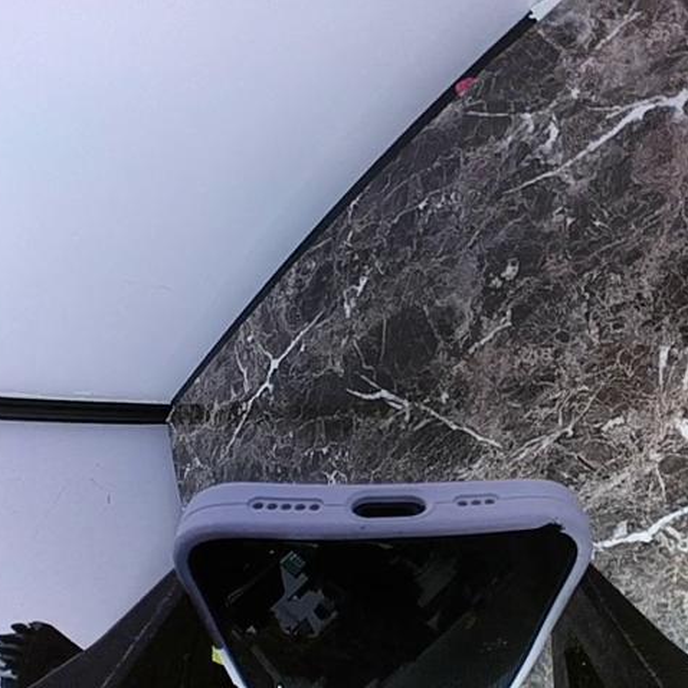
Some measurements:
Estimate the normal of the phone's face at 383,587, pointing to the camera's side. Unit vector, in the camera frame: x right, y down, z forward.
[-0.02, 0.38, -0.92]
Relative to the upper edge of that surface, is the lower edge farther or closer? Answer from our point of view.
Farther
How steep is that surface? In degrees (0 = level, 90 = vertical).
55 degrees
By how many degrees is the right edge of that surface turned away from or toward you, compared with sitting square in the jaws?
Away from me by 3 degrees
